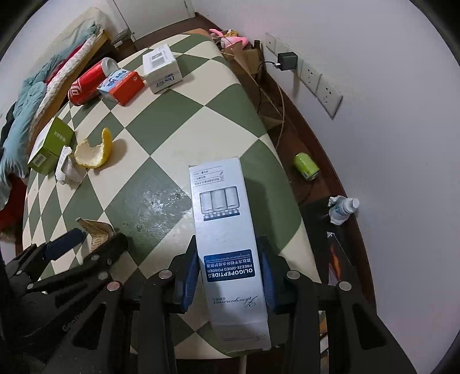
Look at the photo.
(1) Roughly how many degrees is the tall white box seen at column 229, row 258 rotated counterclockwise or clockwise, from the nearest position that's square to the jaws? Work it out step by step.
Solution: Ends: upper column 215, row 160; lower column 244, row 354
Axis, lower to upper (right, down, forward): [-0.15, -0.93, 0.35]
Fingers: [-0.01, -0.21, 0.98]
Result: 10 degrees CCW
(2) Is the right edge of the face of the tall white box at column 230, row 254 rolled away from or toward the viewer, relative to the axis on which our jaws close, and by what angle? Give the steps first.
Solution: Normal (right, down, forward): [-0.09, -0.34, -0.94]
Line between the fingertips: [1.00, 0.00, 0.01]
Result: 6 degrees toward
